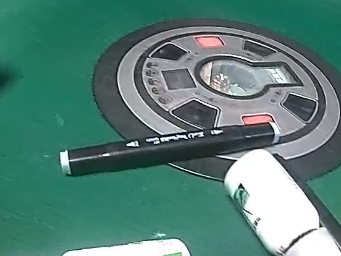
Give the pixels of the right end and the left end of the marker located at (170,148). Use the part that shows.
(279,131) and (60,166)
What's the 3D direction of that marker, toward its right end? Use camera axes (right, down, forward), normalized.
[0.96, -0.15, 0.23]
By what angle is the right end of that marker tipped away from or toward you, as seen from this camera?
14° away.
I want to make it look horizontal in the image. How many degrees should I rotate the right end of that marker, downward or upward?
Turn it 9° down.
